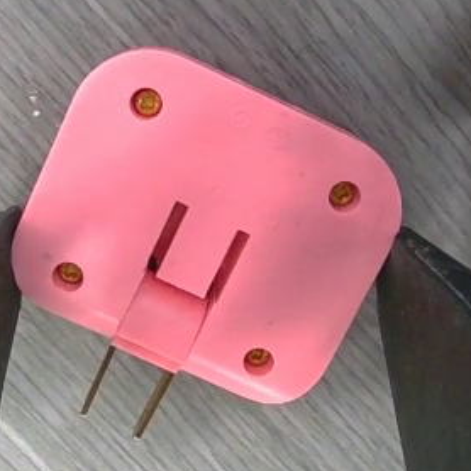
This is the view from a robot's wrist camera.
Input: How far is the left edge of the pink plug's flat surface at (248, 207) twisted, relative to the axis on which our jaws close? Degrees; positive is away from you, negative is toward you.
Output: 1
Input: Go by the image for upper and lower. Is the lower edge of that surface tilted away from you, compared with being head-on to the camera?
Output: yes
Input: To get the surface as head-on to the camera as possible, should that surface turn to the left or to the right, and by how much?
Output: turn it 2° left
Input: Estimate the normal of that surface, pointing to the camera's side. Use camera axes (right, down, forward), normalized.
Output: [0.01, 0.28, -0.96]
